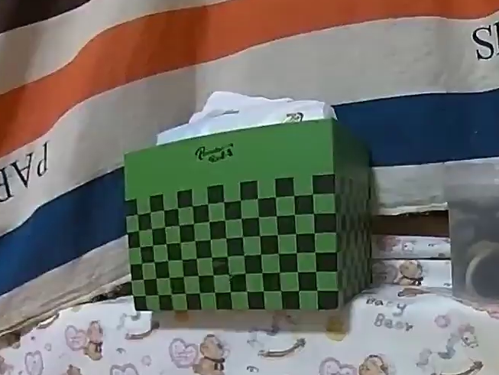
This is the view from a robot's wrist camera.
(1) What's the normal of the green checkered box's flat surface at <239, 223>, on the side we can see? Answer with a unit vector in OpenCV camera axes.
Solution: (-0.42, -0.04, -0.91)
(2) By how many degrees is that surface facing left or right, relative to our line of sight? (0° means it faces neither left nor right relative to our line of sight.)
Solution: 26° left
